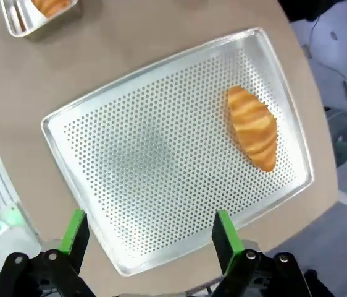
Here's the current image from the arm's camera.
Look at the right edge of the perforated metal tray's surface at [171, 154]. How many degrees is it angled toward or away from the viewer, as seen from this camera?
7° away.
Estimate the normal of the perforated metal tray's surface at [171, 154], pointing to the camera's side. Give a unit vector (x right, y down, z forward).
x=0.12, y=0.11, z=-0.99
